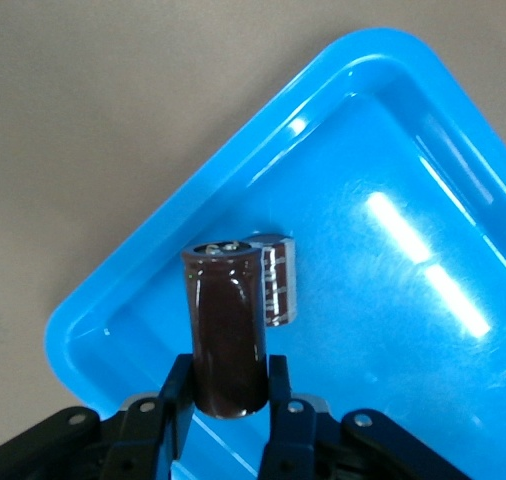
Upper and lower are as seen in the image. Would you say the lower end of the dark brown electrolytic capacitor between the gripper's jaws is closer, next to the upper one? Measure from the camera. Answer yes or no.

No.

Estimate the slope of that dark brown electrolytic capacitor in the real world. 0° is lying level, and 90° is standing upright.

5°.

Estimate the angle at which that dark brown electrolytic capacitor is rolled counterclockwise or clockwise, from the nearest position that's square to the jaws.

2° CCW.

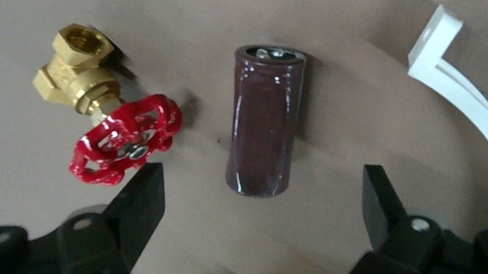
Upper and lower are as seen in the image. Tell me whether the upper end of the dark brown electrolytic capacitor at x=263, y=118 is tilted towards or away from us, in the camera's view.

Towards.

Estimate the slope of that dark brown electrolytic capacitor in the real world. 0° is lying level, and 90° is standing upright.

2°.

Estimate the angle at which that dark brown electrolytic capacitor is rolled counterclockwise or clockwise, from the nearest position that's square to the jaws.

6° CW.

